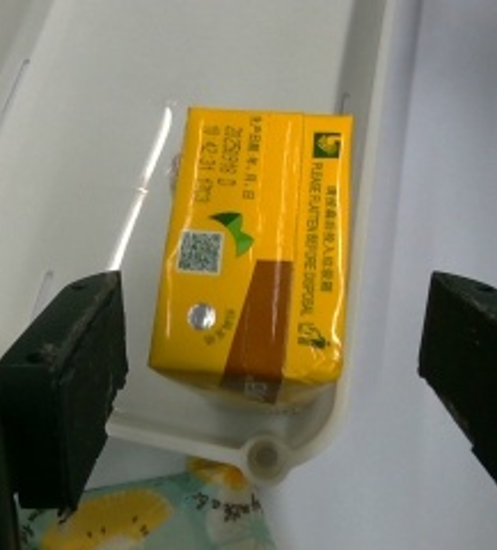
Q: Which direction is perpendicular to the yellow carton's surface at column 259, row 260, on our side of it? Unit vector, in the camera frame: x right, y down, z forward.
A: (-0.04, -0.31, -0.95)
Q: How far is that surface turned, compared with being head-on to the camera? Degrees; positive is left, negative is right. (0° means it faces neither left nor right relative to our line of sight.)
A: 1
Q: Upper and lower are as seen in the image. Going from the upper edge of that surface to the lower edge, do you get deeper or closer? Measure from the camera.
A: Closer
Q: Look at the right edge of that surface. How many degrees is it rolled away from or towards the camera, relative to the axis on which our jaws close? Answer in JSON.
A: {"direction": "towards", "degrees": 4}
